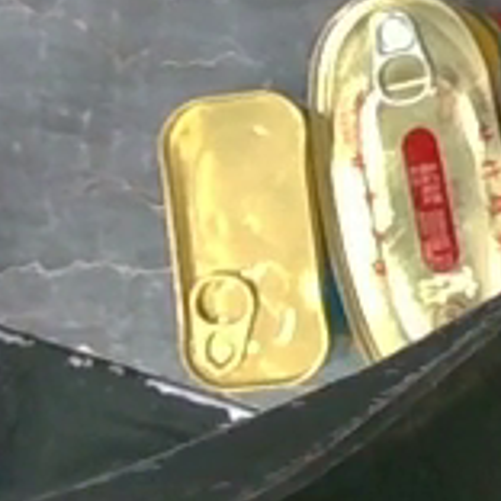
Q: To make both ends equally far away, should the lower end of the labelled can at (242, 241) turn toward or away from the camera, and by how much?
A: Turn it 2 degrees away from the camera
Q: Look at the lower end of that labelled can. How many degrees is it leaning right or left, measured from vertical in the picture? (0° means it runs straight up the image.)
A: 7 degrees right
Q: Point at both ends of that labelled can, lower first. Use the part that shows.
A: (261, 389) and (224, 93)
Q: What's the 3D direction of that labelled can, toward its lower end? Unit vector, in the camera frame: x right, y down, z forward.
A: [0.12, 0.99, -0.02]
